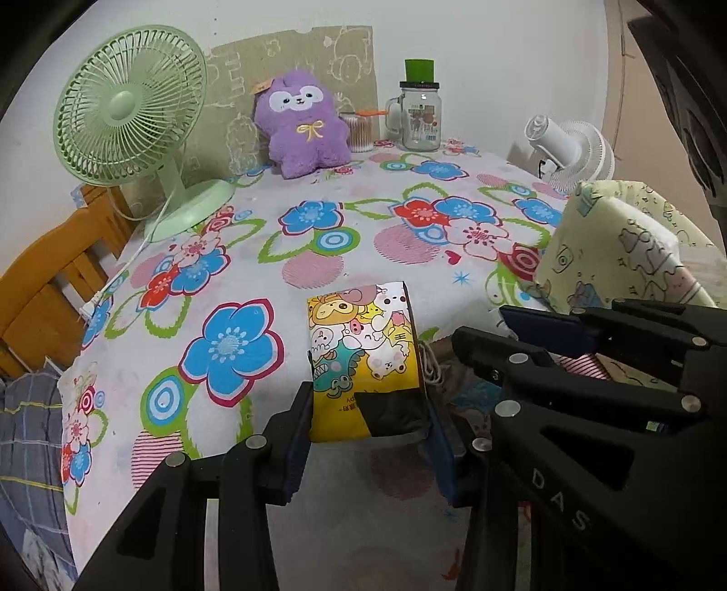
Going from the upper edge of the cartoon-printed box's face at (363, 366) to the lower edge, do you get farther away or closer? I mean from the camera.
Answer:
Closer.
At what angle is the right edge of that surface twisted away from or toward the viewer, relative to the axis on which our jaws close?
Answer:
Toward by 3°.
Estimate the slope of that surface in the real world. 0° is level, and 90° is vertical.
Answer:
6°.
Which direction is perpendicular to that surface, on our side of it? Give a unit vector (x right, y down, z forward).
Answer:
[-0.05, -0.63, -0.78]
